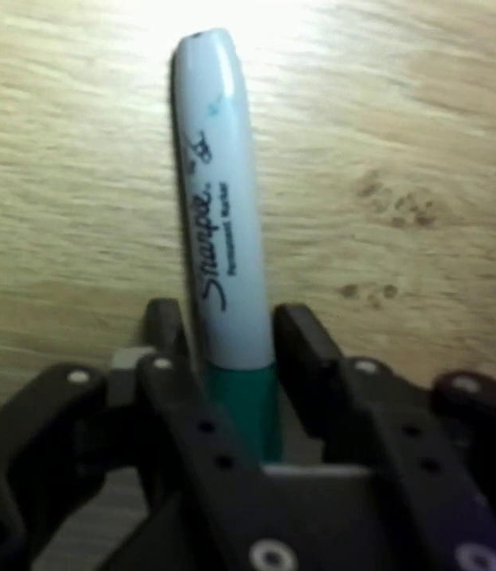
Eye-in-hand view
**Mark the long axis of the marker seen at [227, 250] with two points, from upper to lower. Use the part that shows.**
[205, 30] and [248, 462]

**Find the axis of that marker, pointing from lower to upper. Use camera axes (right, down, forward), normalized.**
(-0.09, -0.98, -0.19)

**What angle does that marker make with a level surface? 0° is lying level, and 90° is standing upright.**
6 degrees

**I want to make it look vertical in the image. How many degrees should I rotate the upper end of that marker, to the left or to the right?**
Turn it right by 6 degrees

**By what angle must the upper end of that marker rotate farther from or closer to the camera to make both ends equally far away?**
Turn it farther from the camera by 8 degrees

